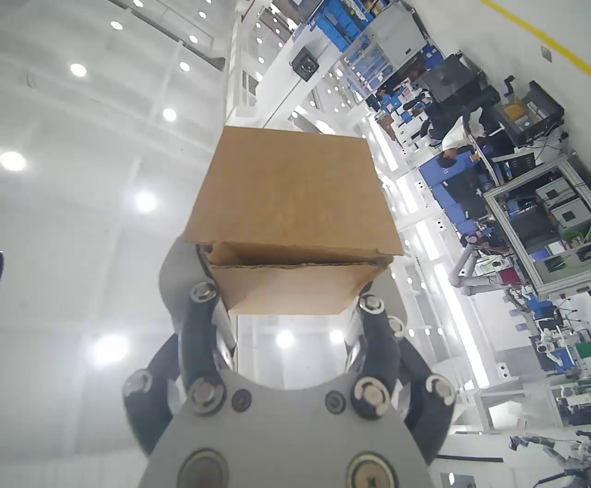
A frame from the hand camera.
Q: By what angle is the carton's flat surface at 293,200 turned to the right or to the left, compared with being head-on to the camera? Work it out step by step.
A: Normal (right, down, forward): (0.11, -0.55, -0.83)
Result: Right by 8 degrees.
